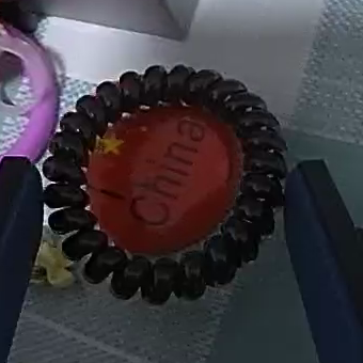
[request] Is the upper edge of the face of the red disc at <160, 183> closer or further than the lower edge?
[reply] Further.
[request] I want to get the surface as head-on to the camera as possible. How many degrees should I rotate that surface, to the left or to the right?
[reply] Turn it to the right by 9°.
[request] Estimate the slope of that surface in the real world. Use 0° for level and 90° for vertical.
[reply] 7°.
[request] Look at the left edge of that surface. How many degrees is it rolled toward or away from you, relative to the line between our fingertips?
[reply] Away from me by 9°.
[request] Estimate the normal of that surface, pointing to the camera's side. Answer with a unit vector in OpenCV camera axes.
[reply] [-0.13, -0.26, -0.96]
